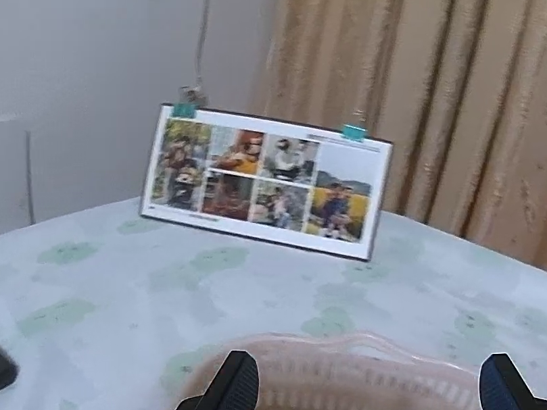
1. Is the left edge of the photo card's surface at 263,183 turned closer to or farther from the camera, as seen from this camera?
farther
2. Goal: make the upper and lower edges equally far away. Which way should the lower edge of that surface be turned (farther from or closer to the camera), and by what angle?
turn it farther from the camera by 3°
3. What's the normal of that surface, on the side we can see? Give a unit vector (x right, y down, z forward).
[-0.15, 0.00, -0.99]
